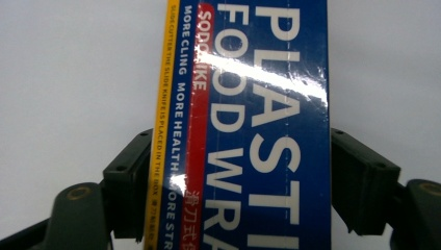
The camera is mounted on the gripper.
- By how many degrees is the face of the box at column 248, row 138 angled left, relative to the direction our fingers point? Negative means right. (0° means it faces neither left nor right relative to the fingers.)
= 4
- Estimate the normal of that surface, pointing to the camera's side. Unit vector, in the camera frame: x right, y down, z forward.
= x=-0.06, y=-0.15, z=-0.99
